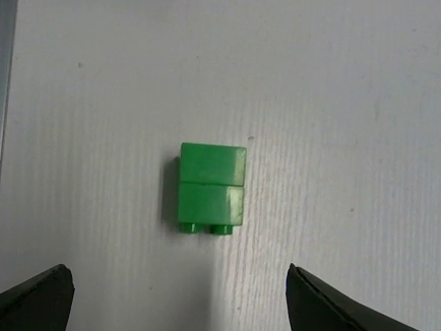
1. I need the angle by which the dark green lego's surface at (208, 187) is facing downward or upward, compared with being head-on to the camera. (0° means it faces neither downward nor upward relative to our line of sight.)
upward by 7°
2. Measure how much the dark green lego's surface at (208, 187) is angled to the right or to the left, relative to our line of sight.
to the right by 7°
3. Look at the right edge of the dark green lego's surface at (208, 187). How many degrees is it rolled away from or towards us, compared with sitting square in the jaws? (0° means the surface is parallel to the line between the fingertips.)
away from us by 5°
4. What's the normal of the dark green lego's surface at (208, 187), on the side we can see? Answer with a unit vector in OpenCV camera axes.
(0.15, -0.18, -0.97)
